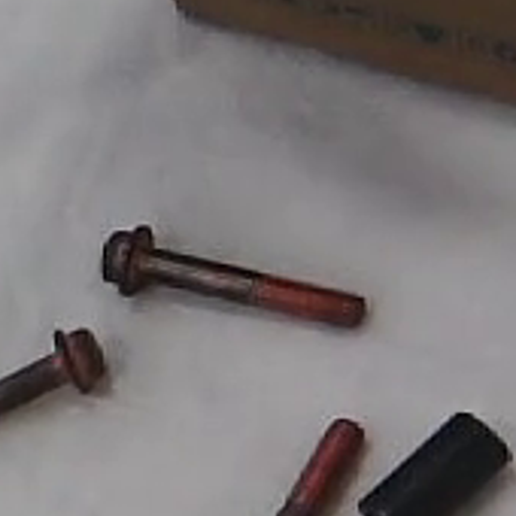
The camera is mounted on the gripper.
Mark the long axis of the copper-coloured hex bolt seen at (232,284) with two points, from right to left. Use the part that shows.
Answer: (366,315) and (103,254)
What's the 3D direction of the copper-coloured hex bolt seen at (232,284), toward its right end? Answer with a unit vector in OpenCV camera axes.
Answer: x=0.92, y=0.23, z=-0.31
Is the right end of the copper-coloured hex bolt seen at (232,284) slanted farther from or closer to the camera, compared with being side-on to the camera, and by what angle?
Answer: closer to the camera by 19 deg
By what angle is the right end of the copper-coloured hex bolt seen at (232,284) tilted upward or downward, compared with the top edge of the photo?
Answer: downward by 13 deg
